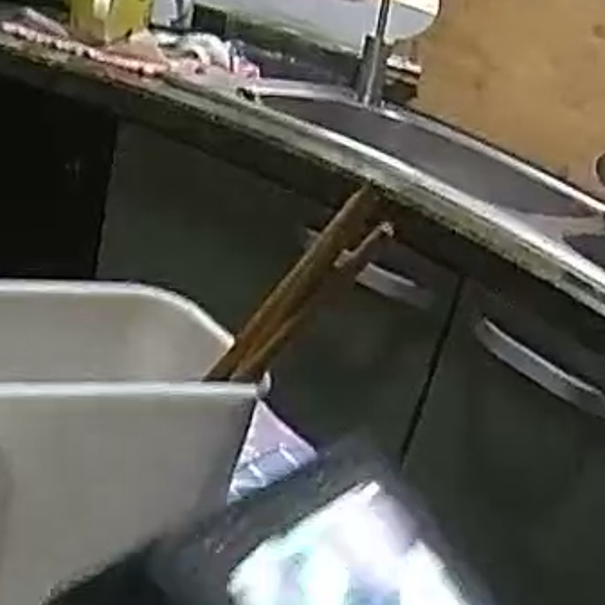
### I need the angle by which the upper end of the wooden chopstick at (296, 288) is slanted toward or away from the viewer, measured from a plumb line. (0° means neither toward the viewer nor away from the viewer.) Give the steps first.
Ends: upper (374, 190); lower (217, 387)
Axis, lower to upper (right, down, forward): [0.60, -0.73, -0.34]
Up: [0.28, -0.91, -0.31]
Result: toward by 4°

